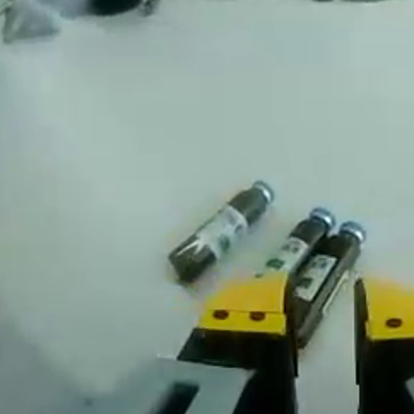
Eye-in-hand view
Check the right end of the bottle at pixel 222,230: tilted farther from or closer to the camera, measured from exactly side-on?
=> farther from the camera
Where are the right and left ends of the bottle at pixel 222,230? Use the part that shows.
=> 269,187 and 174,273
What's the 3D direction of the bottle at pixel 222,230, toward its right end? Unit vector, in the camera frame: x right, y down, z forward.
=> [0.72, -0.61, 0.34]
